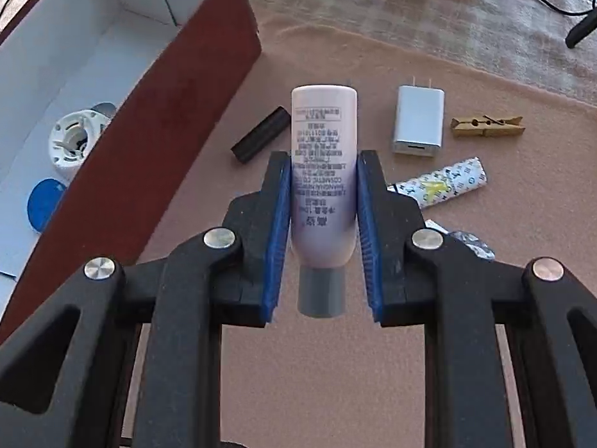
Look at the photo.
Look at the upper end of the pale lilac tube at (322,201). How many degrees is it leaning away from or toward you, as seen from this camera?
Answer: Toward me by 10 degrees
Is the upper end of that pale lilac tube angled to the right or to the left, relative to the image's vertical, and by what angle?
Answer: To the left by 1 degree
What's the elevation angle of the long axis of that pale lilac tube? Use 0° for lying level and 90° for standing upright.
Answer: 26 degrees
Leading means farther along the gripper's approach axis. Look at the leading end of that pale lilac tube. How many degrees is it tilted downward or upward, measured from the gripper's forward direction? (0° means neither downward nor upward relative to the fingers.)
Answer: Upward by 64 degrees
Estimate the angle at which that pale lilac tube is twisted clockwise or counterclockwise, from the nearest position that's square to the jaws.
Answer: Counterclockwise by 1 degree
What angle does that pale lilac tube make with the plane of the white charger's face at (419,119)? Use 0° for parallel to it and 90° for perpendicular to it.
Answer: 23 degrees
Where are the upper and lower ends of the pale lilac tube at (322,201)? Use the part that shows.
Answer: (320,84) and (324,318)
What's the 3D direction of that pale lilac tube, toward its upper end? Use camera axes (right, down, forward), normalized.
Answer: (-0.01, -0.98, -0.22)
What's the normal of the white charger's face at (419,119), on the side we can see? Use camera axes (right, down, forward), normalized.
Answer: (-0.12, -0.18, -0.98)
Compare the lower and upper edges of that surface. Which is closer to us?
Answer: The lower edge
